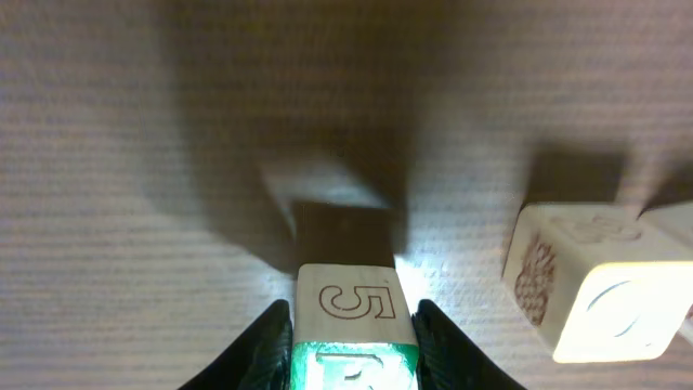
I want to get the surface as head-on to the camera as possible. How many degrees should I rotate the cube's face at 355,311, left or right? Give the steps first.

Normal (right, down, forward): [0.03, -0.89, -0.46]
Result: Turn it 4° left.

